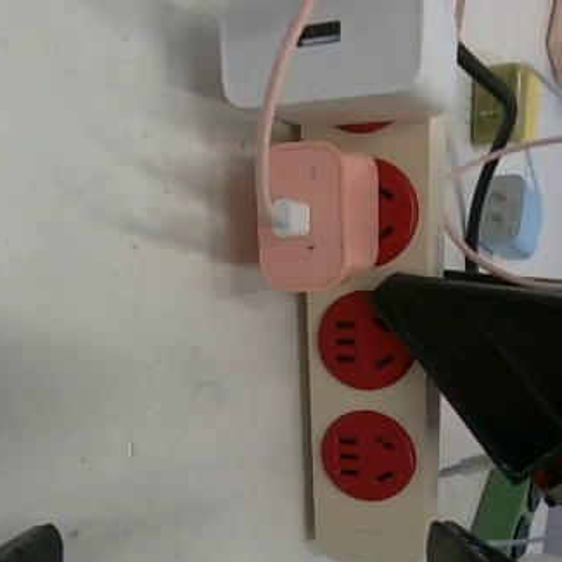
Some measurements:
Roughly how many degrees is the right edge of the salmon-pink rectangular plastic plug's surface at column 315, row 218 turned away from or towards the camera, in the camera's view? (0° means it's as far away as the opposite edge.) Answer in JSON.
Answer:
{"direction": "towards", "degrees": 14}
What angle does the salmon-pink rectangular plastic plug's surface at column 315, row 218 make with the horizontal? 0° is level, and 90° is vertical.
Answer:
73 degrees
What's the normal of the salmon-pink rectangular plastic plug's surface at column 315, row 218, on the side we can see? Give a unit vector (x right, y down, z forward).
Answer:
[-0.29, 0.15, -0.94]
